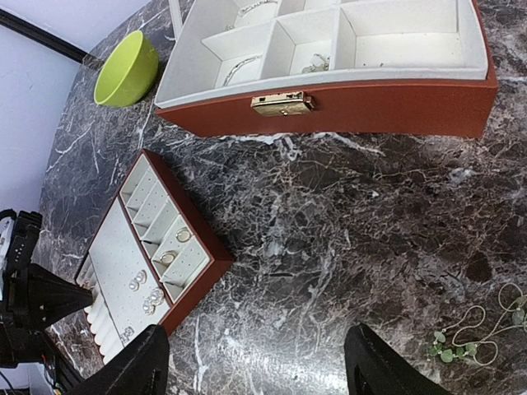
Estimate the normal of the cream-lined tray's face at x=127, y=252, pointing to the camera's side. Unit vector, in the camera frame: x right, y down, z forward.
(-0.50, -0.23, -0.83)
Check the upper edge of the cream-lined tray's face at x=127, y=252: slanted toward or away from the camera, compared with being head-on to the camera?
Away
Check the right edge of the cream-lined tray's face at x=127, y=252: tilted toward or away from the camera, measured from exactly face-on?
Toward
